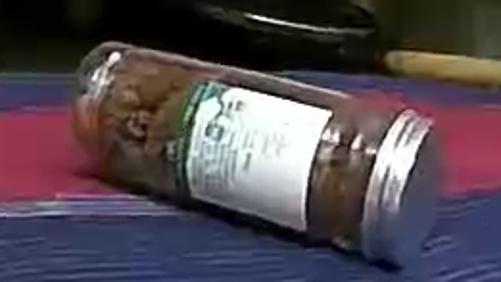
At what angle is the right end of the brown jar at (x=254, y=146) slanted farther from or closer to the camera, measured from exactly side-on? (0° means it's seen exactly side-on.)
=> closer to the camera by 26°
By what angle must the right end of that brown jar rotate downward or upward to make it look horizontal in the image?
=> turn it upward by 15°
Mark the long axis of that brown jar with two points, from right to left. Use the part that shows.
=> (x=436, y=198) and (x=70, y=98)
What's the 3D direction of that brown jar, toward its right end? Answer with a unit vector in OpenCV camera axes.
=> [0.87, 0.23, -0.43]
